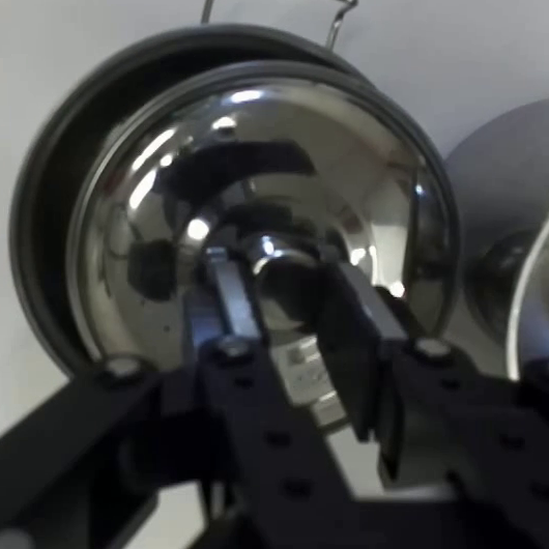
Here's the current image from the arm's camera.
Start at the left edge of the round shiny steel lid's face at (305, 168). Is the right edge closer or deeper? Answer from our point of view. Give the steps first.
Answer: Normal (right, down, forward): (0.21, 0.11, -0.97)
Result: Deeper.
